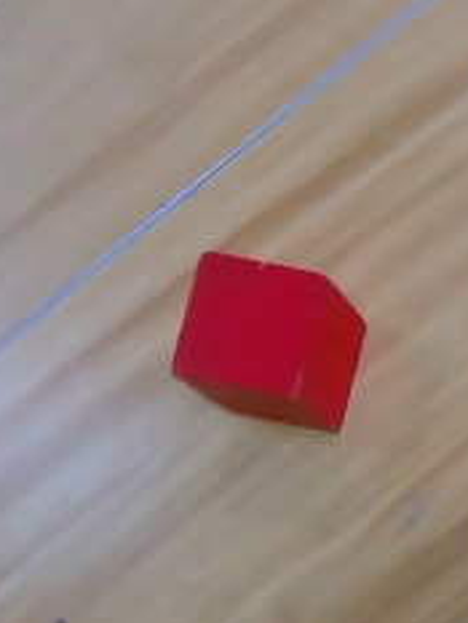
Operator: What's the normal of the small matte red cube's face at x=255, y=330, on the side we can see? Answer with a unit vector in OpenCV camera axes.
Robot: [-0.40, -0.34, -0.85]
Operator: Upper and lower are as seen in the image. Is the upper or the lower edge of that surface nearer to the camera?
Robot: Lower
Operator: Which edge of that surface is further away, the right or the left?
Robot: Left
